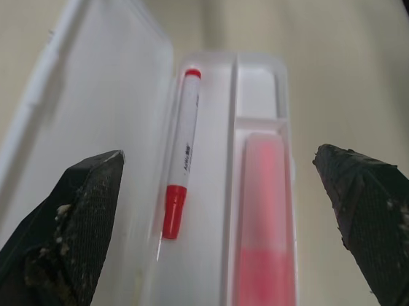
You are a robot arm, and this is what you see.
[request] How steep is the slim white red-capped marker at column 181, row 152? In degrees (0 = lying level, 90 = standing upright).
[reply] 0 degrees
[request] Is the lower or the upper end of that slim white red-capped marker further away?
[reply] Upper
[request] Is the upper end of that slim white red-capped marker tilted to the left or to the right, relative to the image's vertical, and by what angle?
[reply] Right by 9 degrees
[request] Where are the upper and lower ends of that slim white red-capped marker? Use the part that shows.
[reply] column 194, row 68 and column 168, row 239
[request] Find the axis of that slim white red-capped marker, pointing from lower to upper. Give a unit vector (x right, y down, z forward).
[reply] [0.11, -0.92, 0.37]
